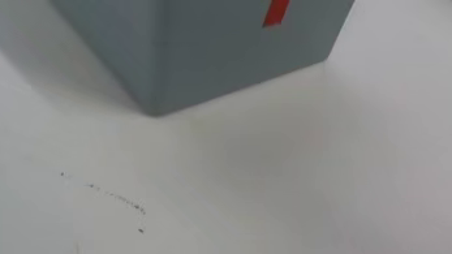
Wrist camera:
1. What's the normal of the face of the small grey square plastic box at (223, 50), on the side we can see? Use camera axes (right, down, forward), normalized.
(0.56, 0.67, -0.48)
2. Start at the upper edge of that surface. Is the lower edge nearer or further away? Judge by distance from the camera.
further away
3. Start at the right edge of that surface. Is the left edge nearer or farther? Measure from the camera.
nearer
